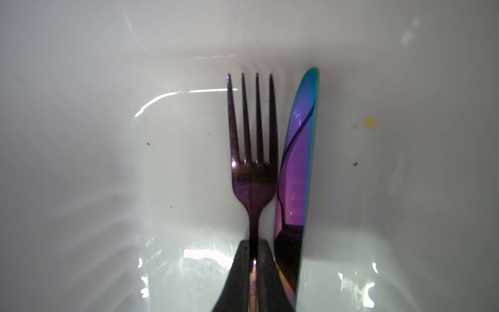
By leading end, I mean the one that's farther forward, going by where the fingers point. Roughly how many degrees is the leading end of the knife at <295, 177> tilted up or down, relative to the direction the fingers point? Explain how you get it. Ends: upper <309, 68>; lower <278, 301>
Axis, lower to upper (right, down, forward): (0.09, -0.97, -0.21)
Fingers: (0.00, -0.48, 0.88)
Result: 74° up
